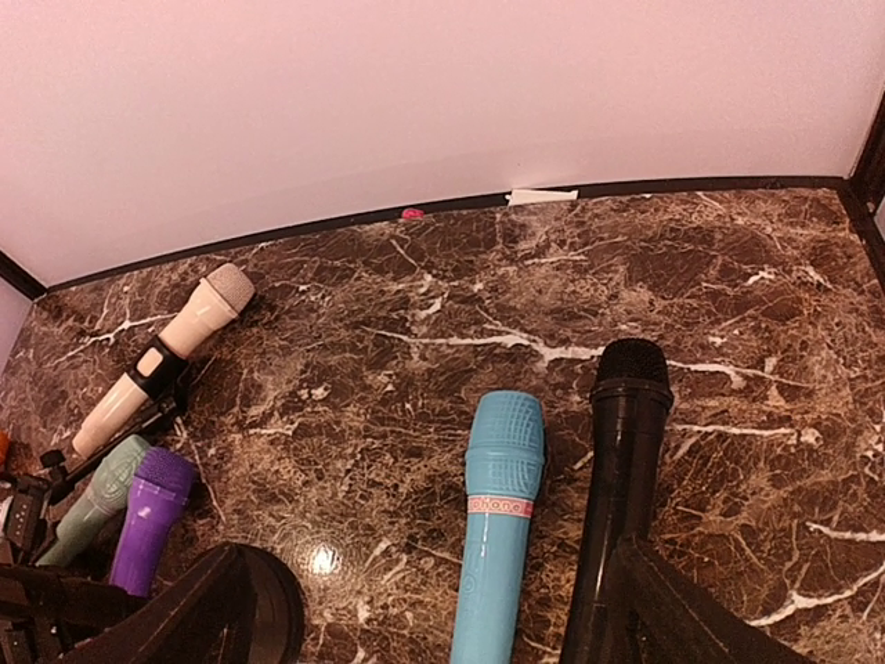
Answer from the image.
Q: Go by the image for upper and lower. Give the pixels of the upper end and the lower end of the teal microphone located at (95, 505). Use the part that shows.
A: (142, 438) and (49, 574)
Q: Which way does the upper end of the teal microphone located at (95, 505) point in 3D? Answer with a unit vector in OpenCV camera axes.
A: x=0.59, y=-0.75, z=0.30
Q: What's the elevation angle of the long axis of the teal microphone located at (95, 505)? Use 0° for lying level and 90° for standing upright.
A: 1°
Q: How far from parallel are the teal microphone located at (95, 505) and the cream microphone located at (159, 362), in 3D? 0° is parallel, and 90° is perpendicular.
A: 7°
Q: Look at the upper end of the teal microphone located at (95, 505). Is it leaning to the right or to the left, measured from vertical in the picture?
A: right
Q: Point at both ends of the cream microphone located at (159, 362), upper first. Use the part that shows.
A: (244, 274) and (79, 454)
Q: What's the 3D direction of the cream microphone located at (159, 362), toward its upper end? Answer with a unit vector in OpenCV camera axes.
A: x=0.68, y=-0.70, z=0.23
